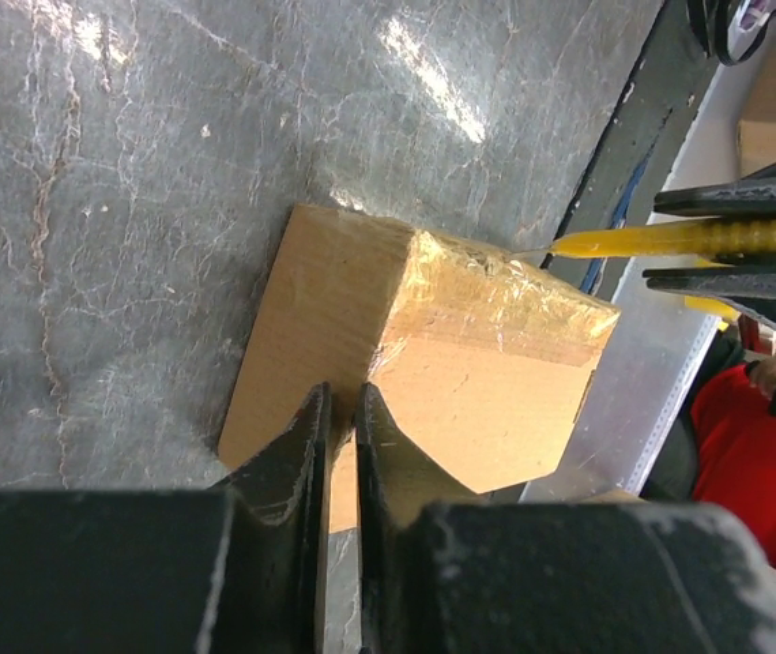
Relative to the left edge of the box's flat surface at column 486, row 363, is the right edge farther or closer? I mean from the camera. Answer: farther
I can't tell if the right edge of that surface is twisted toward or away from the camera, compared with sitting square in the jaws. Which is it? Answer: away from the camera
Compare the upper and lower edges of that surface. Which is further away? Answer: the lower edge
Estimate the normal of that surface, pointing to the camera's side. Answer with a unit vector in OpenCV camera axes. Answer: (0.71, 0.35, -0.61)
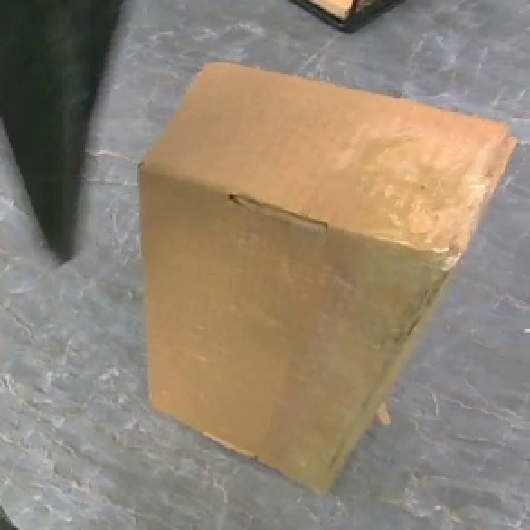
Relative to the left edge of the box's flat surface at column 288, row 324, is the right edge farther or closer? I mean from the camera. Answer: closer
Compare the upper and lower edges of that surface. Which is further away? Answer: the lower edge
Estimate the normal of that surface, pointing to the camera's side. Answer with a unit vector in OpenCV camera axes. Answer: (-0.41, 0.71, -0.58)
